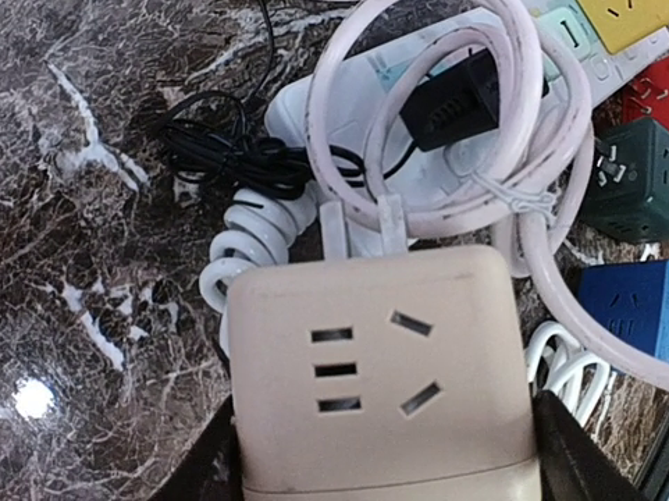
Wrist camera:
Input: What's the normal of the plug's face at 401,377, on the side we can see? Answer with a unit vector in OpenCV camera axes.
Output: (-0.07, -0.24, -0.97)
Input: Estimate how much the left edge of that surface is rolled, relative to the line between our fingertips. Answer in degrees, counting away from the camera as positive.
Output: -4
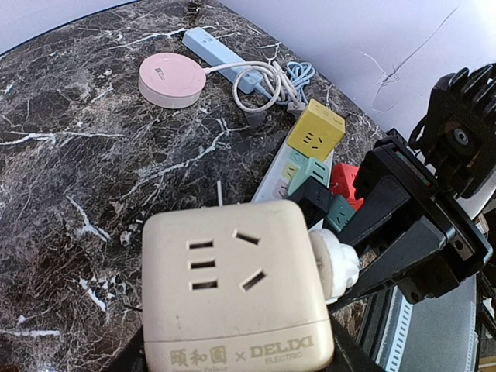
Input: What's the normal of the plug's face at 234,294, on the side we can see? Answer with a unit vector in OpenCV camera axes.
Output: (0.04, -0.56, -0.83)
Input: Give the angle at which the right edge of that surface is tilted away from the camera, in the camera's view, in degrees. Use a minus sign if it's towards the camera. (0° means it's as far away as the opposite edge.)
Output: 0
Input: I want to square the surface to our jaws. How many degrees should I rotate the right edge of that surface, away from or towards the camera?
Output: Turn it towards the camera by 2 degrees.
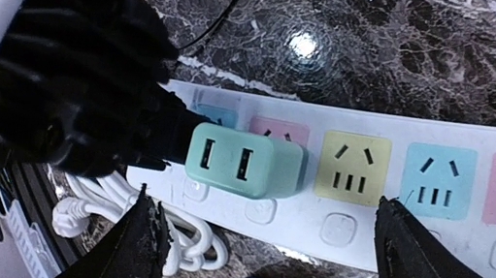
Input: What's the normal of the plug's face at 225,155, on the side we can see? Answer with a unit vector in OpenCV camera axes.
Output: (-0.44, -0.13, -0.89)
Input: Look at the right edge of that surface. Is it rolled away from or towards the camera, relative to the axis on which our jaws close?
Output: Towards the camera.
